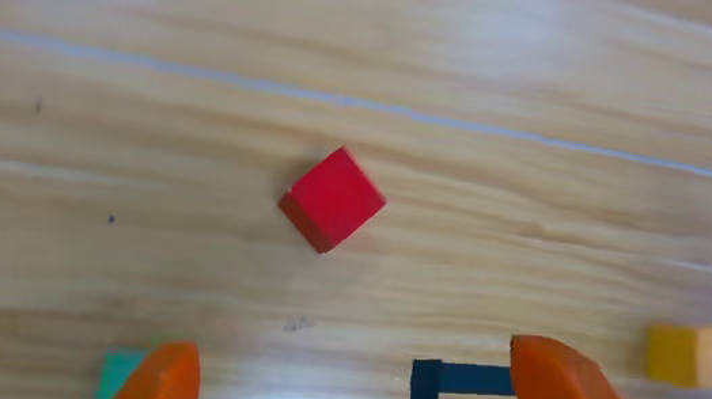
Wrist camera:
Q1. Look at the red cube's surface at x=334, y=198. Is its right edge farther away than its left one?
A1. yes

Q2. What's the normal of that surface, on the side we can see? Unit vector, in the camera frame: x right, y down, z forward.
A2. (0.26, -0.19, -0.95)

